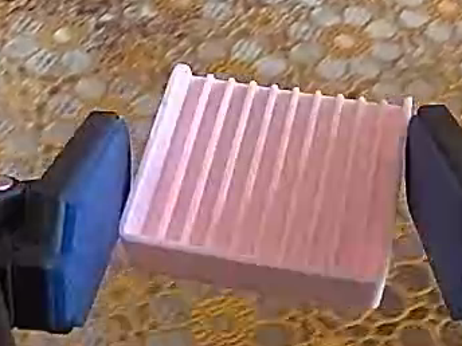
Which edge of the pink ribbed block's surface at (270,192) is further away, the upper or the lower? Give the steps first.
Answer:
Normal (right, down, forward): (-0.04, -0.55, -0.83)
Result: upper
